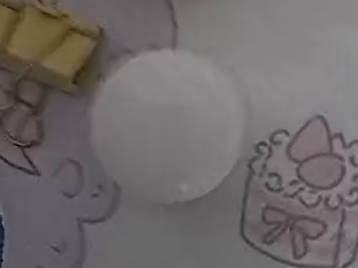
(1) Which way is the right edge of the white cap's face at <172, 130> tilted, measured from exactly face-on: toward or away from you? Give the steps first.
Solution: Normal (right, down, forward): [-0.13, 0.12, -0.98]
Result: toward
